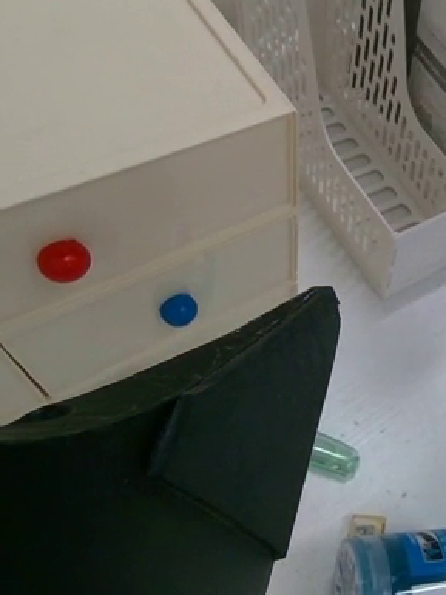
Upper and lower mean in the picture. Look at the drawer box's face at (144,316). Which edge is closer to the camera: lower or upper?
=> Upper.
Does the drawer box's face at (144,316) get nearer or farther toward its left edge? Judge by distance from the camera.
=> Nearer.
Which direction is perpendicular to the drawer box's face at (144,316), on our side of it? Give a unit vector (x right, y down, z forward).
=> (0.45, 0.75, -0.49)
